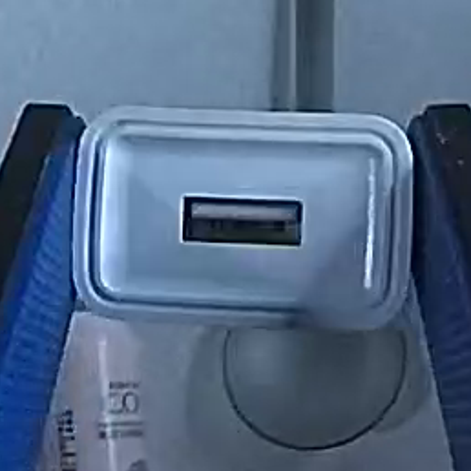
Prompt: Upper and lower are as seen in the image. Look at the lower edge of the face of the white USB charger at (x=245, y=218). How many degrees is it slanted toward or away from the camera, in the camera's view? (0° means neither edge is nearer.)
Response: 7 deg away

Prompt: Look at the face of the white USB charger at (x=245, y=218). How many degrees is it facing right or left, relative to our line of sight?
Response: 1 deg left

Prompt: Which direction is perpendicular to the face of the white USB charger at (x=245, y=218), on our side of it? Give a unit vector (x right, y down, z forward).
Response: [-0.02, 0.13, -0.99]

